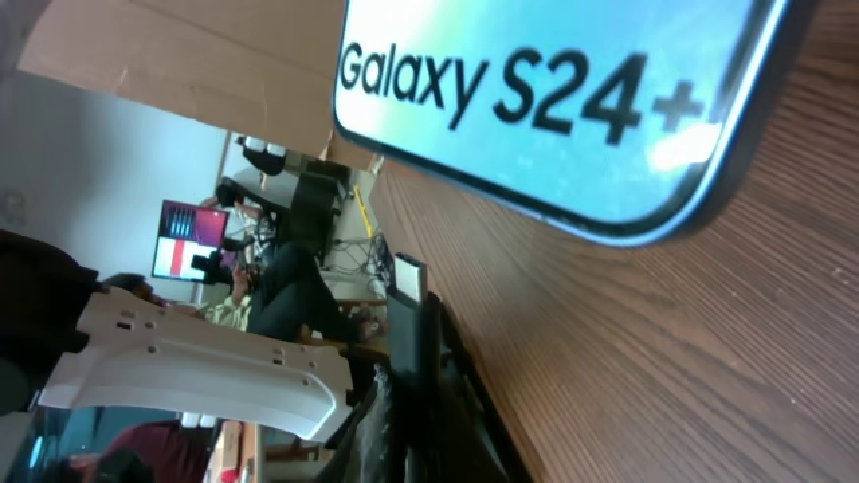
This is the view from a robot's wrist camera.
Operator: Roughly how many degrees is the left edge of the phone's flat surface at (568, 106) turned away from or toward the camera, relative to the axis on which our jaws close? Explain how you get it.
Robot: Normal (right, down, forward): x=-0.76, y=-0.02, z=-0.65
Line between the fingertips: x=1.00, y=0.01, z=0.00
Result: Away from the camera by 50 deg.
